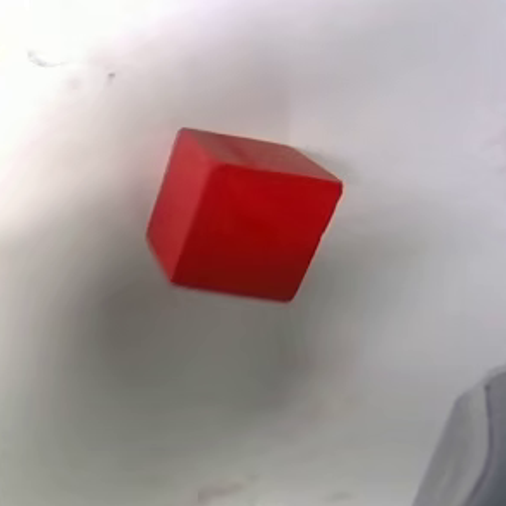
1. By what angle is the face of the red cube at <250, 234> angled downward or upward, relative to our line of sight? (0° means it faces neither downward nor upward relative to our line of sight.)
23° down
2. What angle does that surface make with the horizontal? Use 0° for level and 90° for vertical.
1°
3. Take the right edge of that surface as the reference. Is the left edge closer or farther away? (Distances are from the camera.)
closer
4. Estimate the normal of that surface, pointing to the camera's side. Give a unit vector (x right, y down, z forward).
(0.31, 0.39, -0.86)
